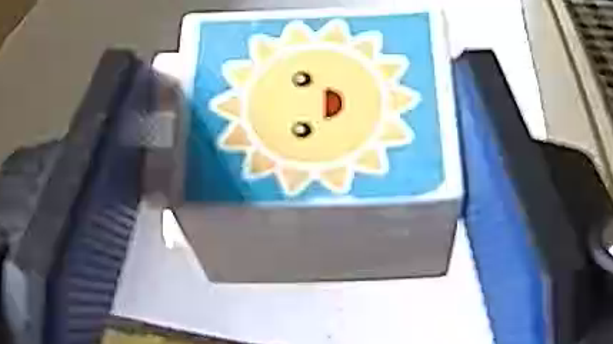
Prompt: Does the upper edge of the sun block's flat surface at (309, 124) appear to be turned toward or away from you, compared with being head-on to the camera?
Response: Away

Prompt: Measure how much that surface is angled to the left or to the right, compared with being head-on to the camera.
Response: 4° left

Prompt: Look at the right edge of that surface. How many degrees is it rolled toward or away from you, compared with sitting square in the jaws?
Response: 5° toward

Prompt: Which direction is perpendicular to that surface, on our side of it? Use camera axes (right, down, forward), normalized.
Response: x=-0.06, y=-0.41, z=-0.91

